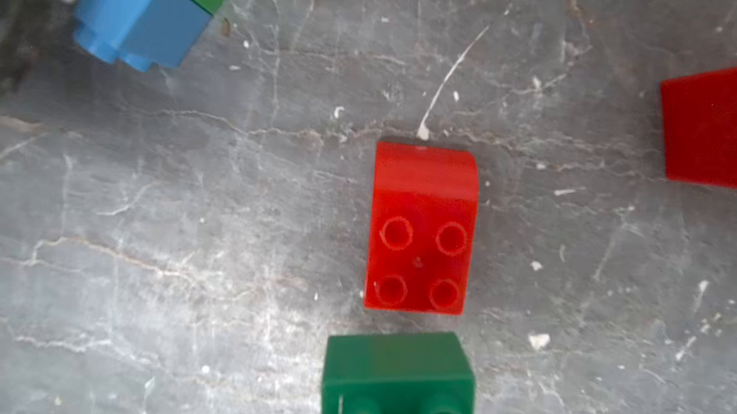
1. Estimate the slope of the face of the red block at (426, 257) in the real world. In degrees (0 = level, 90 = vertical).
1 degree
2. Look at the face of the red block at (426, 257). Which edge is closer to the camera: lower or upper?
upper
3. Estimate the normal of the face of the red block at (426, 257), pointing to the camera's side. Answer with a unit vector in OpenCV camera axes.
x=-0.02, y=0.16, z=-0.99
